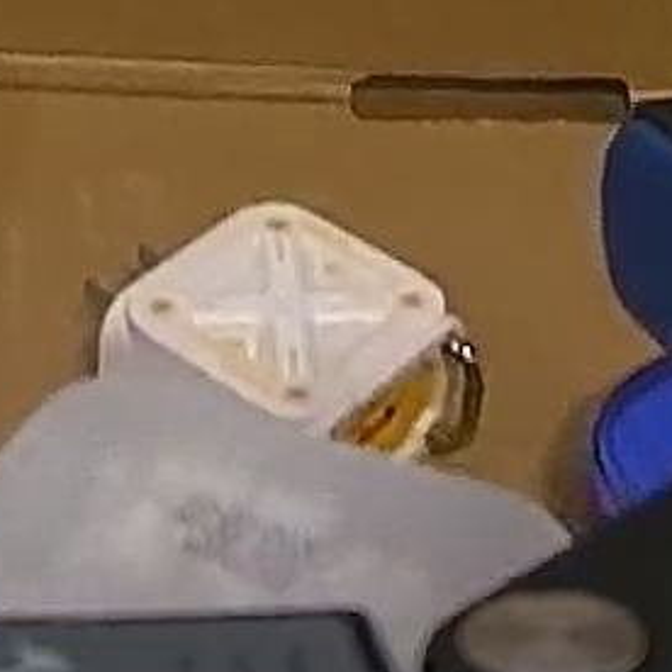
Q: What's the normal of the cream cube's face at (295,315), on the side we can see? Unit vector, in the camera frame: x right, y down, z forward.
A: x=0.09, y=-0.71, z=-0.70
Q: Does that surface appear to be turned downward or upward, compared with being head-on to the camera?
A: upward
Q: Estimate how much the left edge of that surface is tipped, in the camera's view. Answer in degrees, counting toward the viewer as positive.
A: 7
